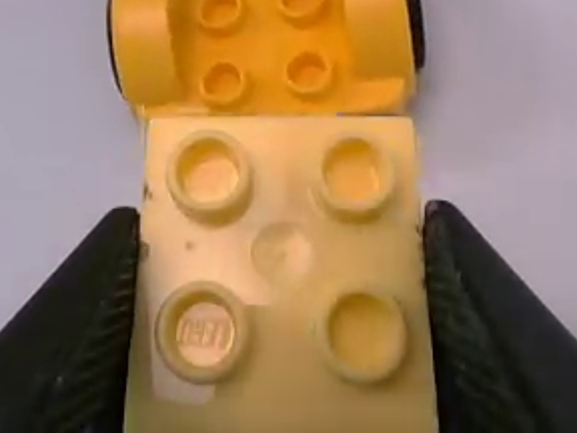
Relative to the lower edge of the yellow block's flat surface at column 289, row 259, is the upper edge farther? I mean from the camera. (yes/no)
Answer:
Yes
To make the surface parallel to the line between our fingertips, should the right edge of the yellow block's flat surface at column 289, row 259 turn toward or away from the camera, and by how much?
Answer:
0 degrees
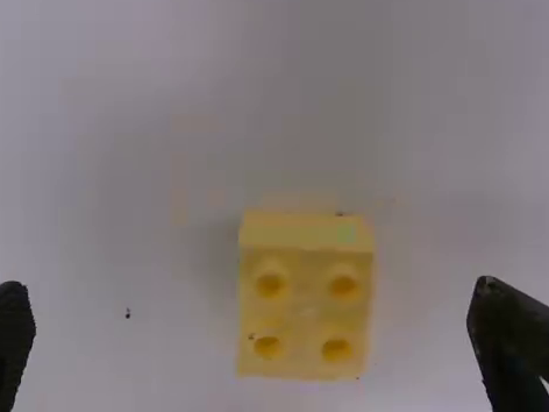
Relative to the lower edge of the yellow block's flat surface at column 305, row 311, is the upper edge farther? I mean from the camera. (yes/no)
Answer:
No
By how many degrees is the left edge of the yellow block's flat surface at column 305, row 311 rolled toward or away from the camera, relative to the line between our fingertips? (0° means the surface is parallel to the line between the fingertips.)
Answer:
2 degrees away
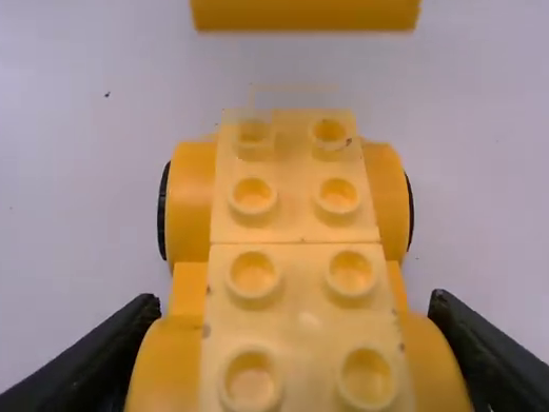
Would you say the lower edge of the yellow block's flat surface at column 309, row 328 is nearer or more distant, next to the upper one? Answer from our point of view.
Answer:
Nearer
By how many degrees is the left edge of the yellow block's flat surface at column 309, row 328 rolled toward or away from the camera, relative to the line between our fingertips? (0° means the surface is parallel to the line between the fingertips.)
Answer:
4 degrees toward
